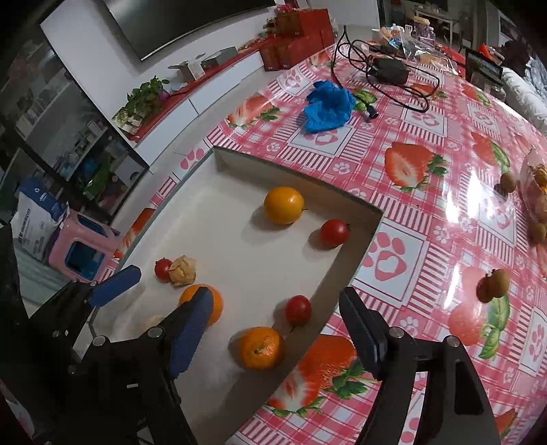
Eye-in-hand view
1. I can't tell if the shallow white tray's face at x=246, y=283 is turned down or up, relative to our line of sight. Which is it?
up
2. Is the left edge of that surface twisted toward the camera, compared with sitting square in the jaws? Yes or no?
no
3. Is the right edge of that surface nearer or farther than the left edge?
nearer
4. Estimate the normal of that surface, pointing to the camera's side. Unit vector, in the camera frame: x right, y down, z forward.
[-0.25, -0.48, -0.84]
